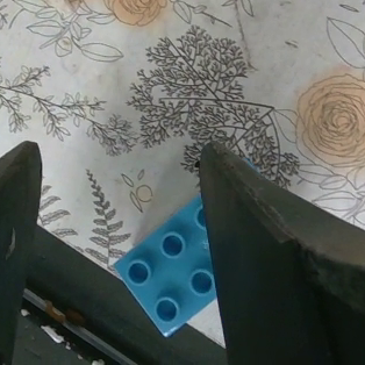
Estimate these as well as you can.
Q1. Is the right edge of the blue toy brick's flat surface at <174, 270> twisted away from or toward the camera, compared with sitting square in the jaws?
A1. Toward

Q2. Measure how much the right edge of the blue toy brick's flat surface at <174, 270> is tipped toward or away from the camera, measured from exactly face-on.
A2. 8° toward

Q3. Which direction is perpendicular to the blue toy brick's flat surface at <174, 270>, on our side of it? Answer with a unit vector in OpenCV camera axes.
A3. (-0.12, -0.01, -0.99)

